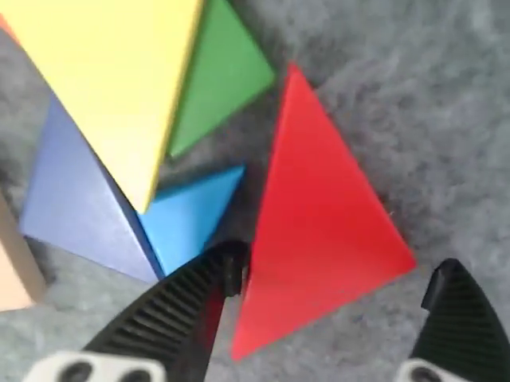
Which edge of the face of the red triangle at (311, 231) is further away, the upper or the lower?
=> lower
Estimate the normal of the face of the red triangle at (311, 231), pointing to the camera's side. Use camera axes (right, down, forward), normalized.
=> (0.02, 0.44, -0.90)
